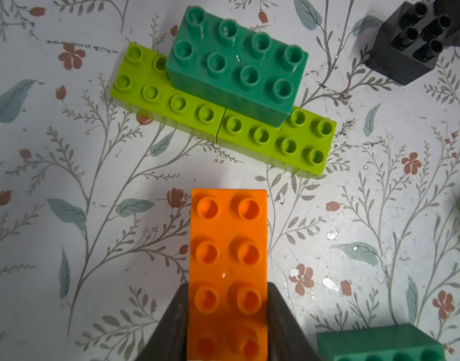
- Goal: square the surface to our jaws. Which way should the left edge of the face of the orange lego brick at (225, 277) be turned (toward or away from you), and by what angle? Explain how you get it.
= Normal (right, down, forward): (-0.01, -0.14, -0.99)
Line between the fingertips: (1.00, 0.00, -0.01)
Result: 0 degrees.
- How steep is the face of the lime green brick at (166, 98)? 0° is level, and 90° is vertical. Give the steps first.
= Normal (right, down, forward): (0.00, 0.02, -1.00)
Up: (0.04, -0.05, -1.00)
Result: 5 degrees.
